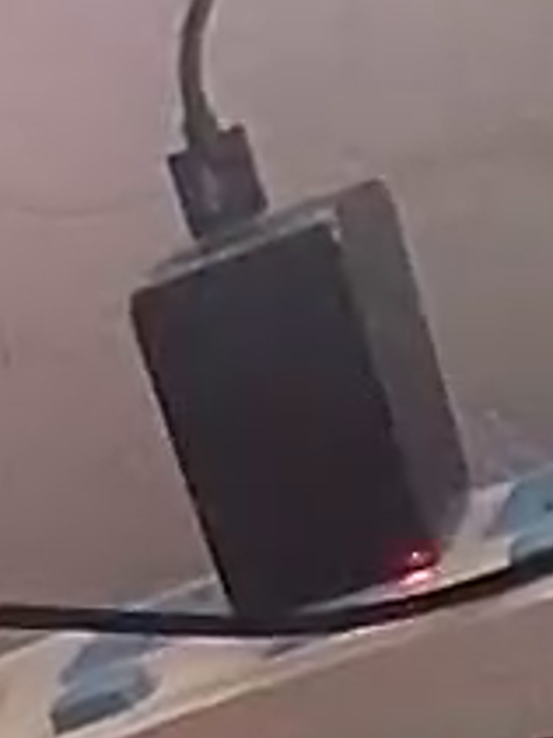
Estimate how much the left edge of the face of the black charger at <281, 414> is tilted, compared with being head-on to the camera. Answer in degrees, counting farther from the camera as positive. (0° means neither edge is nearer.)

12

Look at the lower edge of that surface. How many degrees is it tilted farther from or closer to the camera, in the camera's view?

Farther by 13°.

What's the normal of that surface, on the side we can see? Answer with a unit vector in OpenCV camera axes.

[-0.20, 0.20, -0.96]

